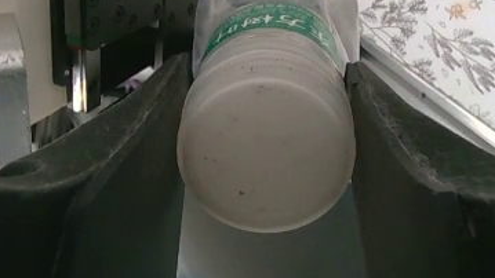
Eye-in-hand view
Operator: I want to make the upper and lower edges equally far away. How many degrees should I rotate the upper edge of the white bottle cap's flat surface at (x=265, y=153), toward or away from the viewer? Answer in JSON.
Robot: {"turn": "away", "degrees": 25}
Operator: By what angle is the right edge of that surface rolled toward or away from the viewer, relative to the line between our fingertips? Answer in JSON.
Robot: {"direction": "none", "degrees": 0}
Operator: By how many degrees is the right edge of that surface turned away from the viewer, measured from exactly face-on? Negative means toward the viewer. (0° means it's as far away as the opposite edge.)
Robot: -2
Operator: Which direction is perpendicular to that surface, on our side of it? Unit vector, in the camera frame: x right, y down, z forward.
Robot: (-0.06, 0.40, -0.92)
